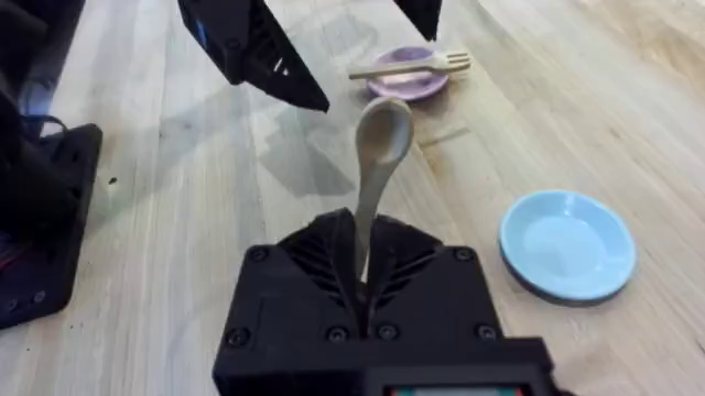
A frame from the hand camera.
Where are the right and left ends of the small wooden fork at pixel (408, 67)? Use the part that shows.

(469, 59) and (348, 74)

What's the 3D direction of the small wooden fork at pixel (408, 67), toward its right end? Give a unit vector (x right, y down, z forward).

[0.99, -0.07, -0.16]

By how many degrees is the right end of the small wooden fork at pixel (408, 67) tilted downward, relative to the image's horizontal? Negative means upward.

-7

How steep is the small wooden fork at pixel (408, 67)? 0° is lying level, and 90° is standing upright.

1 deg

